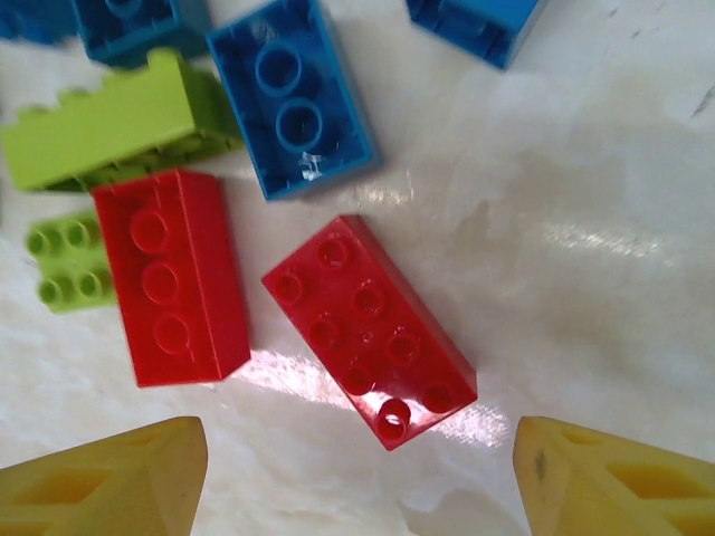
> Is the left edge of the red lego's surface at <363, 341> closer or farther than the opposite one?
farther
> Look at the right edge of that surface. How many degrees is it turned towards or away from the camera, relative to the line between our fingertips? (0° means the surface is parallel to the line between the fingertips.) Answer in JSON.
{"direction": "towards", "degrees": 13}
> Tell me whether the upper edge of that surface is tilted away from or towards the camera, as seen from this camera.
towards
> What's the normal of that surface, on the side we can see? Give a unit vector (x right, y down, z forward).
(-0.22, 0.13, -0.97)
